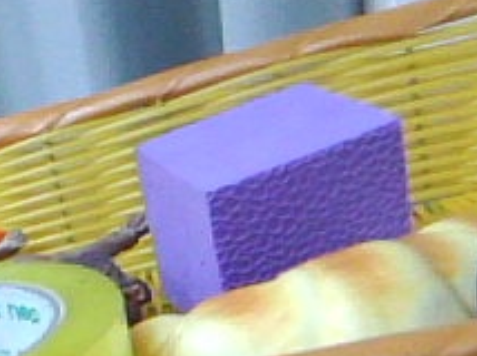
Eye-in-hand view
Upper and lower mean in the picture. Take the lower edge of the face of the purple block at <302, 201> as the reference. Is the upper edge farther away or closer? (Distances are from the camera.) closer
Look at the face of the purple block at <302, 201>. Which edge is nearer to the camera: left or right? left
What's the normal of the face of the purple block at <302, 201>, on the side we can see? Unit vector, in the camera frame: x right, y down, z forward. (0.41, 0.25, -0.88)
